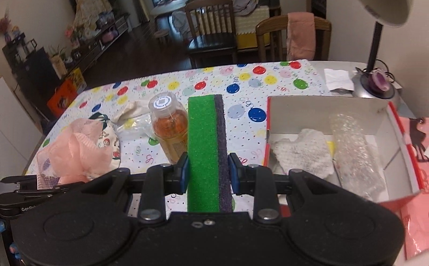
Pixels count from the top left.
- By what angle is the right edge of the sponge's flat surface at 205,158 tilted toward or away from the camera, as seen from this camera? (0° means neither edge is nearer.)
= 7 deg toward
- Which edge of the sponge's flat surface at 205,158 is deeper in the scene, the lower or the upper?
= upper
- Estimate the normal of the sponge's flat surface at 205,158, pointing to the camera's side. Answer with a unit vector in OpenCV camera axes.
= (-0.08, -0.44, -0.89)
